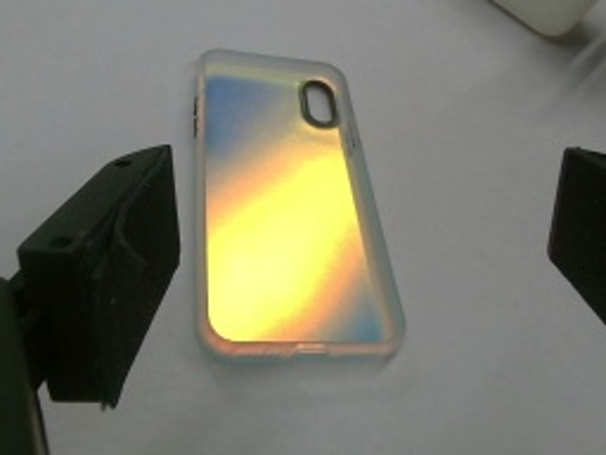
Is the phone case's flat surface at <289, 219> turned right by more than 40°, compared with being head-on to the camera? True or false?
False
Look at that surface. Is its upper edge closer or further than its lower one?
Further
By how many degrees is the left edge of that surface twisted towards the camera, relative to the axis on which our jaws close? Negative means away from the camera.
17
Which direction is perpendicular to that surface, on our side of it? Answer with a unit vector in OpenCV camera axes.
x=0.28, y=-0.54, z=-0.79
